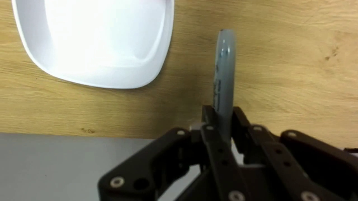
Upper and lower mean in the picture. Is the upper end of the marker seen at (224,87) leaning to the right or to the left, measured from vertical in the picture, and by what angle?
right by 1°
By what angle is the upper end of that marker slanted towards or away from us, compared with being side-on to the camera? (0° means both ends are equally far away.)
towards by 1°
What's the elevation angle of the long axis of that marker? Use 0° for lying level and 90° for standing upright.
25°
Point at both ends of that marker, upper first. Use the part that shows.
(225,29) and (224,143)
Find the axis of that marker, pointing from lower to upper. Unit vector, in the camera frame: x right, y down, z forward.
[-0.01, -1.00, -0.09]
